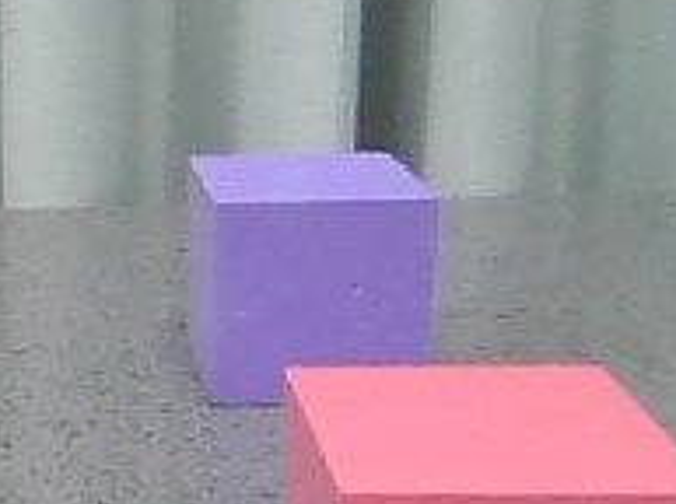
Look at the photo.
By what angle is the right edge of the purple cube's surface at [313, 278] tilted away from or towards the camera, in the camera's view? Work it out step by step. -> Normal (right, down, forward): [0.22, 0.30, -0.93]
Result: 12 degrees away
